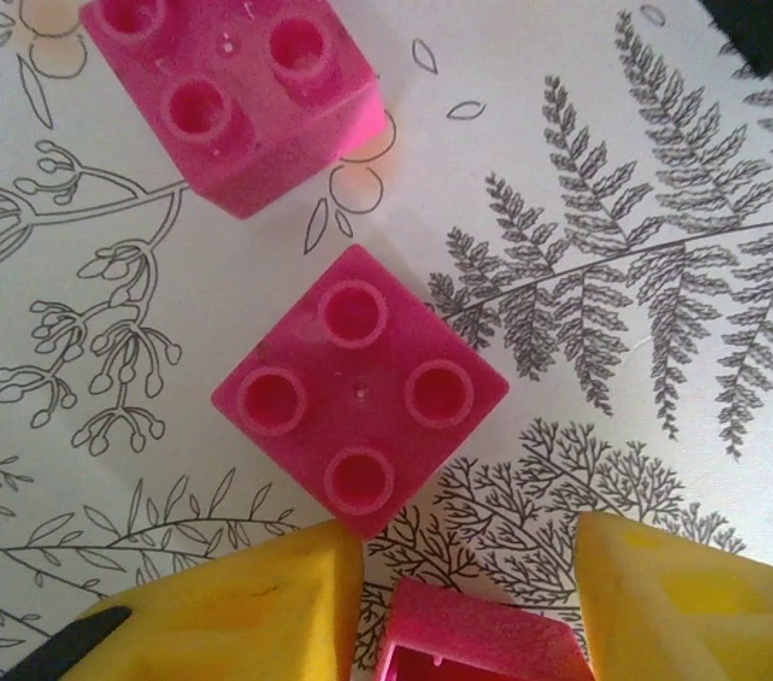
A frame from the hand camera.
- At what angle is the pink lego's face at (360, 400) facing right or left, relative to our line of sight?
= left by 5°
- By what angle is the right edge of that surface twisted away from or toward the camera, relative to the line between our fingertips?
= away by 5°
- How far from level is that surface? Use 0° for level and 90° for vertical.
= 4°
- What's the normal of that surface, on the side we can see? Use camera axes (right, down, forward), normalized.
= x=-0.05, y=-0.06, z=-1.00
